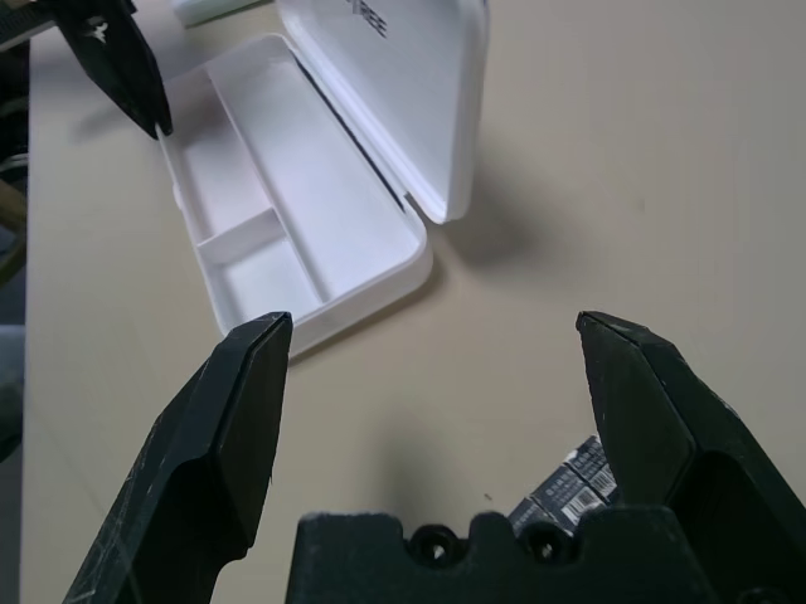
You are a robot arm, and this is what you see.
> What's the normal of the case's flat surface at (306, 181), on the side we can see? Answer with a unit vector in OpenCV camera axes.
(-0.19, -0.54, -0.82)
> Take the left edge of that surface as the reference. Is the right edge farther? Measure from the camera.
no
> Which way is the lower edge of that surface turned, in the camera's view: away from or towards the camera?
towards the camera
